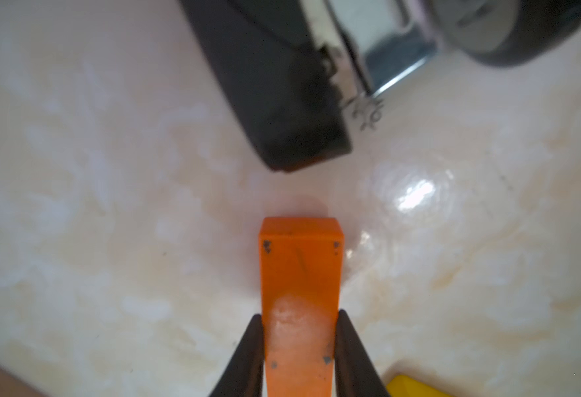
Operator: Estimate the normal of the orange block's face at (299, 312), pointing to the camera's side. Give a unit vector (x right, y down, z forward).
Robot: x=-0.02, y=0.31, z=-0.95
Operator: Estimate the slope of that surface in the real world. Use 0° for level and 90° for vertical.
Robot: 4 degrees
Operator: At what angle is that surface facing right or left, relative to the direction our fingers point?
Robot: 0 degrees
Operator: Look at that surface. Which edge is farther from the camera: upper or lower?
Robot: the lower edge
